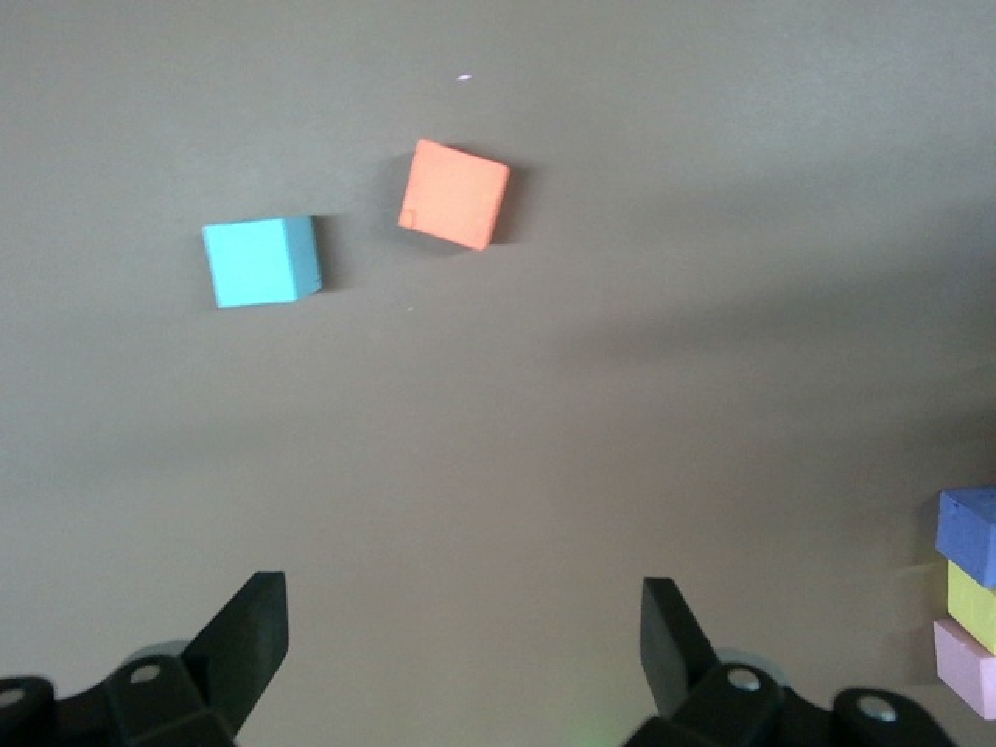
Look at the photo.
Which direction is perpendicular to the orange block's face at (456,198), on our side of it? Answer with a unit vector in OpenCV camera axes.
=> [-0.04, 0.27, -0.96]
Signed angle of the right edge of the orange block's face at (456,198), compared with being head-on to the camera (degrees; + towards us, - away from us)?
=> 6
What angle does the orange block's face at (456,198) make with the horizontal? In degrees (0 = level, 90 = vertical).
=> 1 degree
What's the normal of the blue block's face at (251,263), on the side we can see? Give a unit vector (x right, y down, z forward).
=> [-0.03, 0.27, -0.96]
